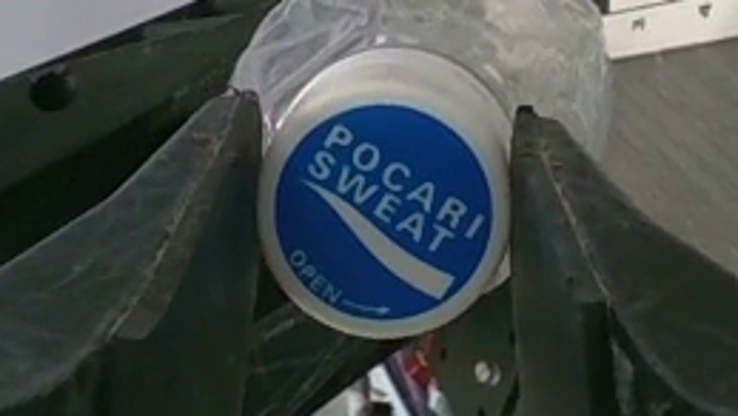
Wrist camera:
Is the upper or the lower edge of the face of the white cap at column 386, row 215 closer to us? Upper
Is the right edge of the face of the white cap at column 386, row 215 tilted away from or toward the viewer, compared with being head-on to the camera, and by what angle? Toward by 4 degrees
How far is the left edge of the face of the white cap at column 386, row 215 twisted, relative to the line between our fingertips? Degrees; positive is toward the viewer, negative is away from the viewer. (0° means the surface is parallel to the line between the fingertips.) -3
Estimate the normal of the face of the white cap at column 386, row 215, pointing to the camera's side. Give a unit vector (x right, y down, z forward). x=-0.08, y=0.34, z=-0.94
